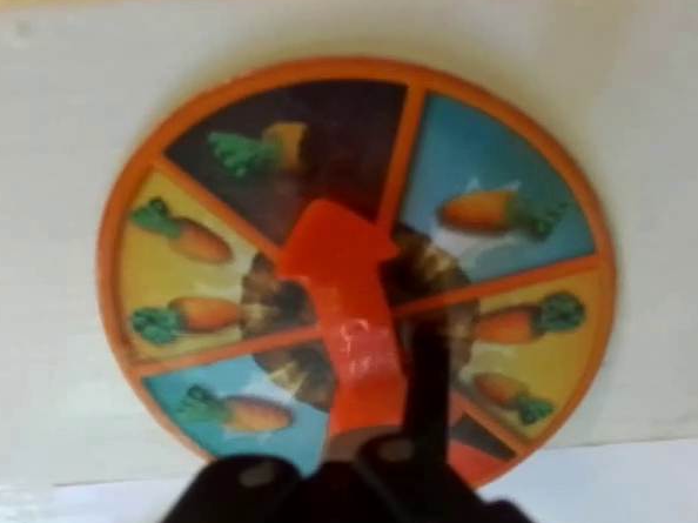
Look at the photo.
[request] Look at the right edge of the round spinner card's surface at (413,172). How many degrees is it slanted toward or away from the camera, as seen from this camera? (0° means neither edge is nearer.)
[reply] 0 degrees.
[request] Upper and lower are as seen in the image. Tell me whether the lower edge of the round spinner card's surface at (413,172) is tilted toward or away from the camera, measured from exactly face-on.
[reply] Away.
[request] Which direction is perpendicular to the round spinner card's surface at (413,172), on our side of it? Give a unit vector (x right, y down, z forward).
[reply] (-0.06, 0.46, -0.88)
